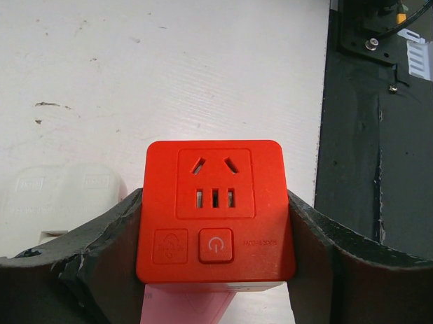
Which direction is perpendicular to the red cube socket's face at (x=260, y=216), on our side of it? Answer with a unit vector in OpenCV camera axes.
x=0.00, y=-0.43, z=-0.90
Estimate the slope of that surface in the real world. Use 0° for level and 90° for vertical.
10°.
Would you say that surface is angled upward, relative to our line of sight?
Yes.
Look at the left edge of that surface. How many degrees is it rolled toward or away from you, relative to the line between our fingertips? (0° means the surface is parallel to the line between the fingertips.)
Toward by 1°.
